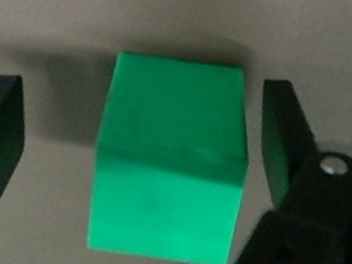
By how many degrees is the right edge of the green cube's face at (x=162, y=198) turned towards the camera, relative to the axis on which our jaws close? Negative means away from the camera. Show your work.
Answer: Normal (right, down, forward): (-0.07, 0.63, -0.77)
Line between the fingertips: (1.00, -0.02, -0.01)
Result: 4
